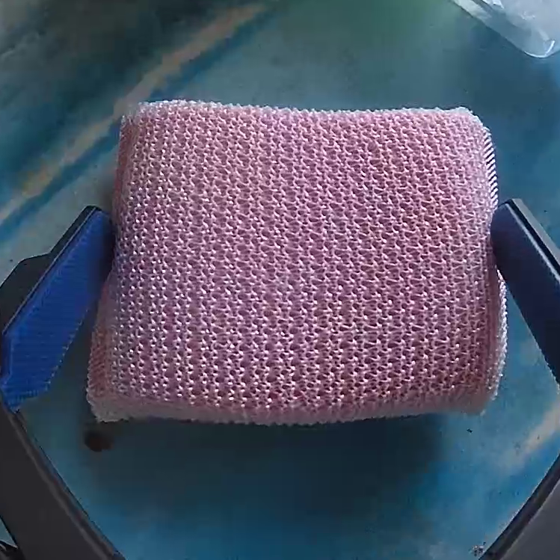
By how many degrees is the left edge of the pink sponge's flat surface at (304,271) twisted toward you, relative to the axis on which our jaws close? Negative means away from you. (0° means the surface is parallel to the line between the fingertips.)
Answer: 6
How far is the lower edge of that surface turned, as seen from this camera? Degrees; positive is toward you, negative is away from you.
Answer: 10
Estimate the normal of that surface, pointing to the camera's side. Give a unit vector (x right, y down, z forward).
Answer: [0.06, -0.16, -0.99]
